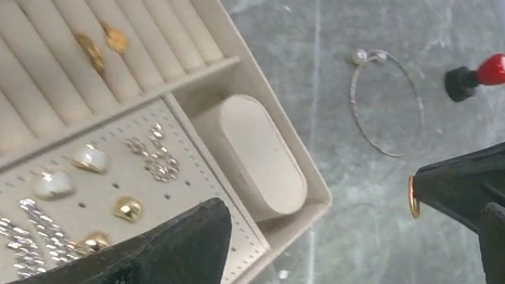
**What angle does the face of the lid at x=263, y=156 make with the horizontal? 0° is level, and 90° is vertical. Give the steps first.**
Normal (right, down, forward): [0.51, -0.25, -0.82]
Up: [0.53, -0.24, -0.81]
Result: 1 degree.

